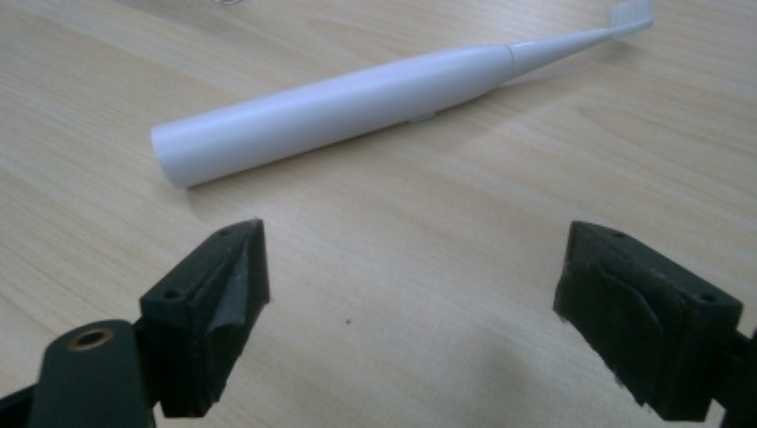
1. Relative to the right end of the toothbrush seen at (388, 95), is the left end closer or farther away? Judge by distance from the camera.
closer
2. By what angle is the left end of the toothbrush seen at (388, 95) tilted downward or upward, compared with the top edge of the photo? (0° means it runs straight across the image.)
16 degrees downward
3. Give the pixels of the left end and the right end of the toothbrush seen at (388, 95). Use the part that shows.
(158, 161) and (652, 21)
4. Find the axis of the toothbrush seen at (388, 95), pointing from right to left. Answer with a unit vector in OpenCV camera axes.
x=-0.94, y=0.31, z=-0.16
